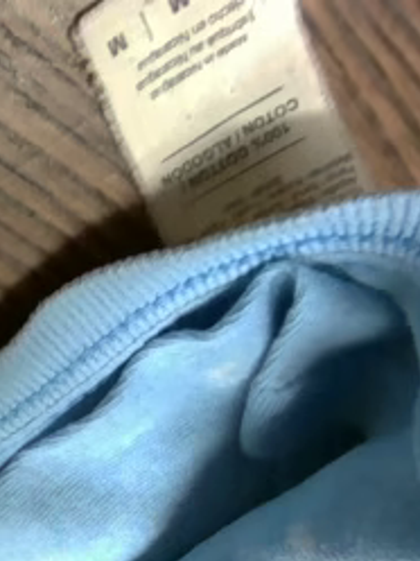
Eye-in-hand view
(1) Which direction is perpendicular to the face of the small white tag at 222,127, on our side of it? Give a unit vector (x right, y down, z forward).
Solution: [0.45, 0.42, -0.79]
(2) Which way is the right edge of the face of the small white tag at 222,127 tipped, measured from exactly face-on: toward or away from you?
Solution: away from me
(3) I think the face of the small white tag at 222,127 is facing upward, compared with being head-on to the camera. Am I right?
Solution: no
